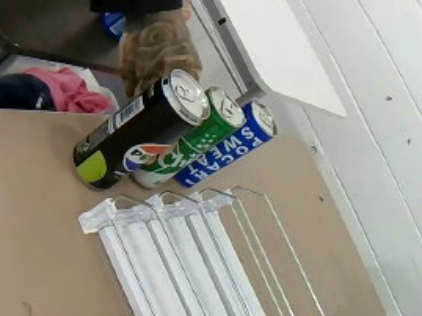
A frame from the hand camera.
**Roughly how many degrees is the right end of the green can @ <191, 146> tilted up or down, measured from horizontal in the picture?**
Up by 40 deg.

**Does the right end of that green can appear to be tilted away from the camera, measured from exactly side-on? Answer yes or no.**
No.

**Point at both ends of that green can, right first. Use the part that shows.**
<240, 107> and <142, 187>

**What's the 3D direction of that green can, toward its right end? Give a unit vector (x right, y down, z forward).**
[0.68, -0.53, -0.51]

